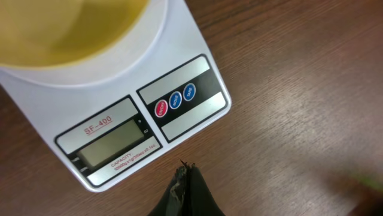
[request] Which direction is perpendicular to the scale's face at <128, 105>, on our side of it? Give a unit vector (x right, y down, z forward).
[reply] (0.28, 0.17, -0.94)
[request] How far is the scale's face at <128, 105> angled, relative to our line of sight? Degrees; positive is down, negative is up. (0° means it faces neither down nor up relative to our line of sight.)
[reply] 9
